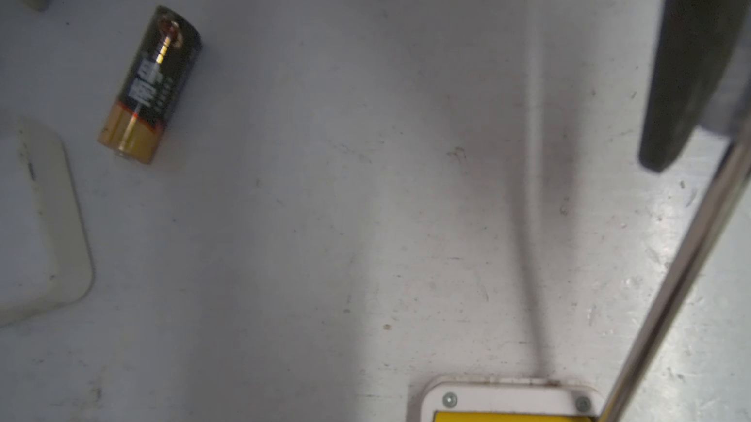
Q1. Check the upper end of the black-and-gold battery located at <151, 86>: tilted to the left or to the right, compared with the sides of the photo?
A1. Right

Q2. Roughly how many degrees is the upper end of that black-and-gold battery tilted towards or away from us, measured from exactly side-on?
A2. Away by 15°

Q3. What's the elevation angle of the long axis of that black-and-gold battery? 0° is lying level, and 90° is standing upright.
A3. 0°

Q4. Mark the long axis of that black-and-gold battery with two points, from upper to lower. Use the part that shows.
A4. <182, 17> and <122, 154>

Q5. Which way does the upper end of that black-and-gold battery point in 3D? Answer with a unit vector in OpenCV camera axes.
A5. x=0.37, y=-0.90, z=0.25

